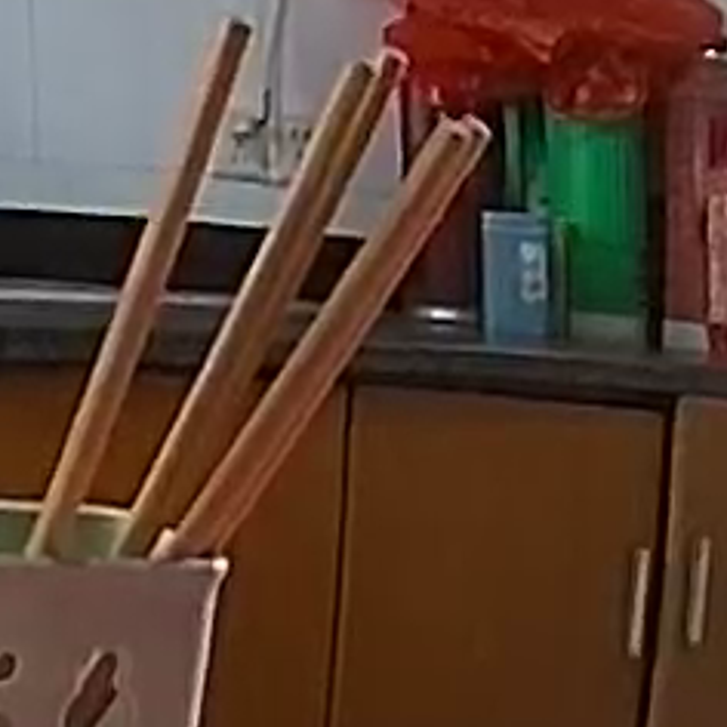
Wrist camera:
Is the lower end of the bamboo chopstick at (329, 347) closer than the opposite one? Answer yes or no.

No.

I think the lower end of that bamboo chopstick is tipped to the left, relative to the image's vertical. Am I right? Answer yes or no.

Yes.

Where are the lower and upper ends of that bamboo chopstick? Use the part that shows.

(179, 570) and (472, 122)

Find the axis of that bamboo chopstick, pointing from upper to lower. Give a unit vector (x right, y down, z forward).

x=-0.57, y=0.80, z=0.18

